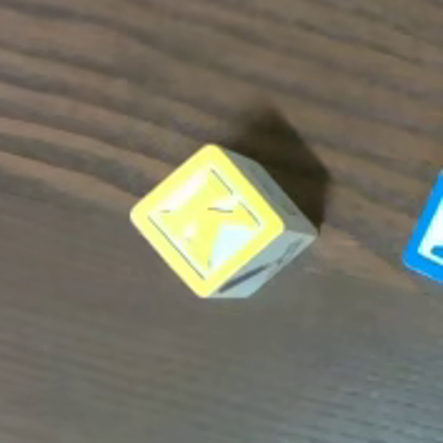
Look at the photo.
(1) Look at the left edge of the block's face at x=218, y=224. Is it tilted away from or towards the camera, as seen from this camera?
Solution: away
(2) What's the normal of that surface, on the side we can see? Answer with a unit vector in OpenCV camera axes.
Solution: x=-0.38, y=-0.09, z=-0.92
